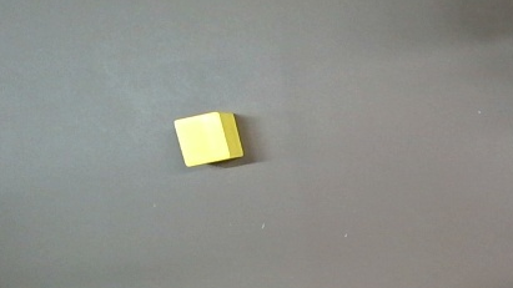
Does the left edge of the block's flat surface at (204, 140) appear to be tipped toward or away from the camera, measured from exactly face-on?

away

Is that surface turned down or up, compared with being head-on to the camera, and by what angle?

0°

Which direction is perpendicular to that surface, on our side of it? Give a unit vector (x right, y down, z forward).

[-0.28, 0.00, -0.96]

